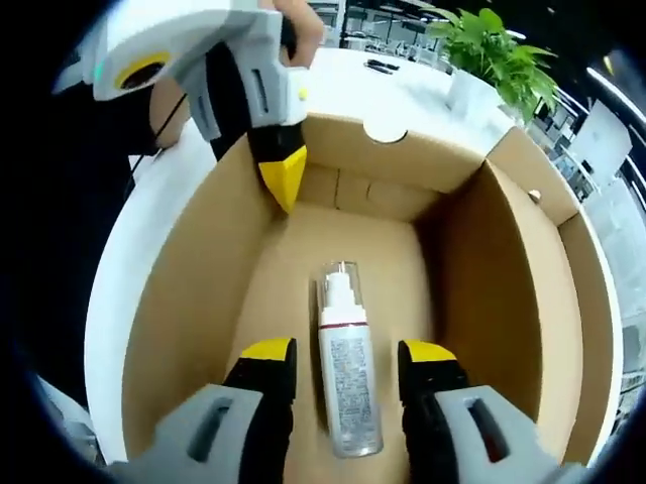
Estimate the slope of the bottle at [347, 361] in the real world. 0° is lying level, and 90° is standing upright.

1°.

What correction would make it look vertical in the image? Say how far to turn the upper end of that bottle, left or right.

Turn it right by 6°.

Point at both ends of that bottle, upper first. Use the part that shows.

[336, 262] and [358, 456]

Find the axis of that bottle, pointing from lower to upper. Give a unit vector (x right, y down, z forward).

(-0.06, -0.86, 0.51)

